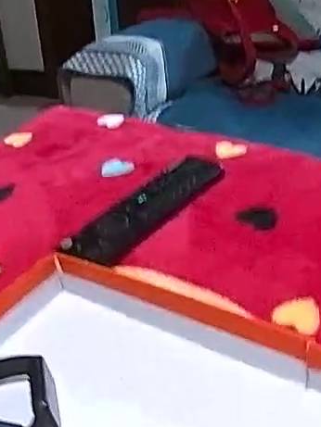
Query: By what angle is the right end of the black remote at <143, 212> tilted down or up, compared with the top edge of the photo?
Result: 35° up
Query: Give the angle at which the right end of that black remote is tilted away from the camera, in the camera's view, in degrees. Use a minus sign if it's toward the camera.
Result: 41
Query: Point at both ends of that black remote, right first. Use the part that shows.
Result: <217, 161> and <71, 265>
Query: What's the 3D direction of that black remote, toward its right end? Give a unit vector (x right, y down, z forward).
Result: [0.61, -0.45, 0.66]
